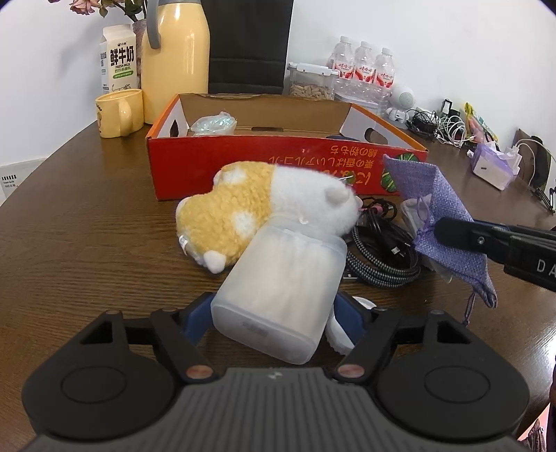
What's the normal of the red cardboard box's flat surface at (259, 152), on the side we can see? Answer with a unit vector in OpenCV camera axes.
[0.21, 0.67, -0.71]
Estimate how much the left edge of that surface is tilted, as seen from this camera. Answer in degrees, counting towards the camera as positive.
10
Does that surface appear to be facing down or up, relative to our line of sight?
Down
